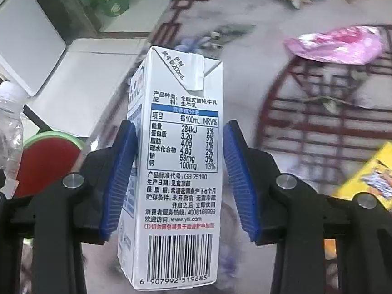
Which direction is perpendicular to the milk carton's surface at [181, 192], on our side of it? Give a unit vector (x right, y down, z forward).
x=0.41, y=-0.09, z=-0.91
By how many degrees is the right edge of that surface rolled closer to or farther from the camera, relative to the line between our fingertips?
20 degrees farther from the camera
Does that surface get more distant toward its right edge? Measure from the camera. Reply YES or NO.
YES
